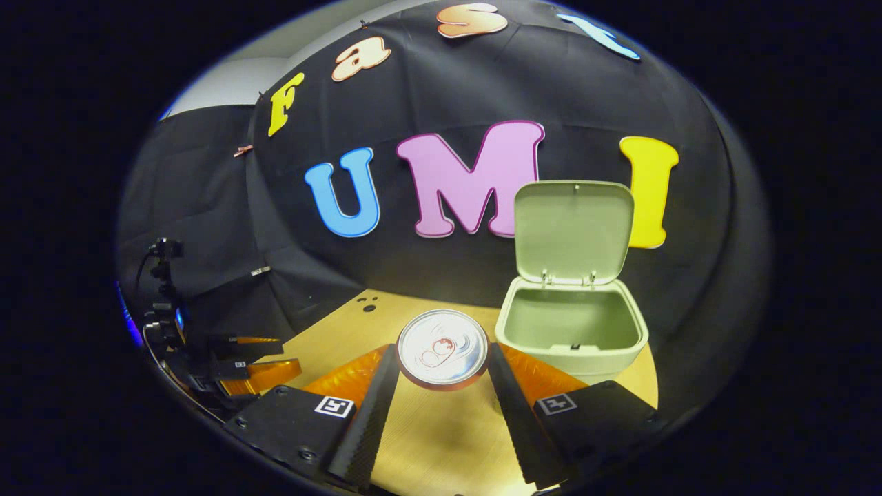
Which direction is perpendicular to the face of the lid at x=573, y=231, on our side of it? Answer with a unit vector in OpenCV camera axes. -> [-0.41, 0.47, -0.78]
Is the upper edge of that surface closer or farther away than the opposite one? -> Closer
